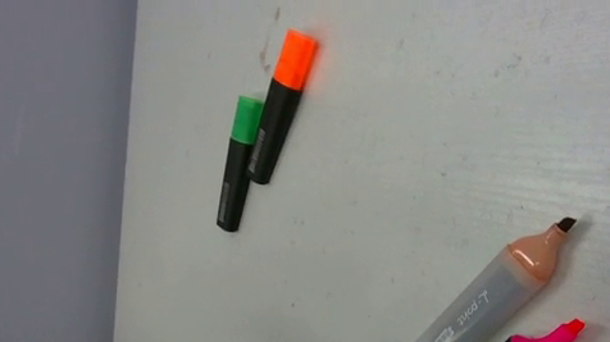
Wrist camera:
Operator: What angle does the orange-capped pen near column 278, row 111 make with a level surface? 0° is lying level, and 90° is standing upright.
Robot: 2 degrees
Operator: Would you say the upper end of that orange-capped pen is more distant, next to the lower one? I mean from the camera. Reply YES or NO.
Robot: NO
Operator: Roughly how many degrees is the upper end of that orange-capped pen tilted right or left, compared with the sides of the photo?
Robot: 17 degrees right
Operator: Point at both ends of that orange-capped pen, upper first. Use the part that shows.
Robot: column 303, row 34 and column 256, row 182
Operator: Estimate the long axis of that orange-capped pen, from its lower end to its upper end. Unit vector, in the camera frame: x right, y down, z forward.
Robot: (0.33, -0.90, -0.28)
